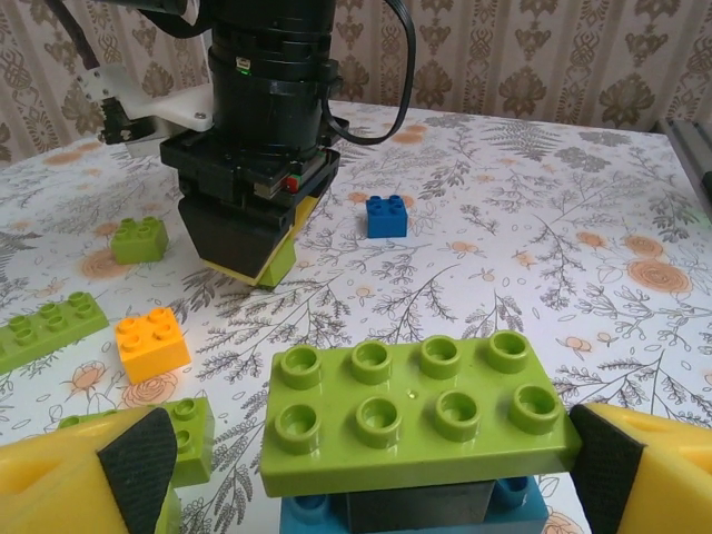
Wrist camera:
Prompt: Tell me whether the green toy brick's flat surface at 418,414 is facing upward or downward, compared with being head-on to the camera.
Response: up

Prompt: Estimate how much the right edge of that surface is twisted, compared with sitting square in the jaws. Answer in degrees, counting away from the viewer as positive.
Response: 1

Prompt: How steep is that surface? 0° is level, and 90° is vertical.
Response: 2 deg

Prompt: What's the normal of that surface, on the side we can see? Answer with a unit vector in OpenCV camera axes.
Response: [-0.01, -0.80, -0.60]

